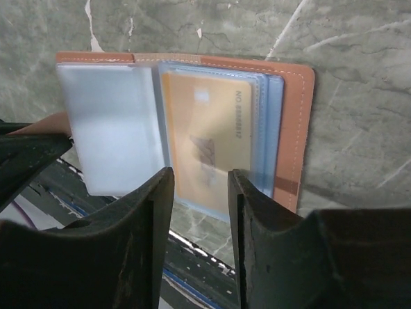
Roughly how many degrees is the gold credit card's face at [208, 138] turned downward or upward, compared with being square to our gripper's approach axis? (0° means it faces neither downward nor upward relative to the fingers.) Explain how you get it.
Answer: Normal (right, down, forward): (-0.52, 0.45, -0.73)
Fingers: (0.02, -0.80, 0.59)
Result: upward by 22 degrees
